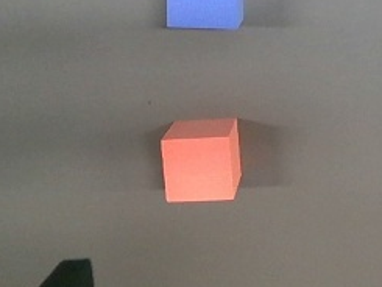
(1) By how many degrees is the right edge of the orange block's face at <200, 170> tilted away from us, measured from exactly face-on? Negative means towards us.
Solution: -9
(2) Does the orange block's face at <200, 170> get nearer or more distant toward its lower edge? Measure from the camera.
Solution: More distant
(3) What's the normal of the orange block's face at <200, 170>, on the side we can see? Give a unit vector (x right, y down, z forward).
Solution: [-0.16, 0.32, -0.94]
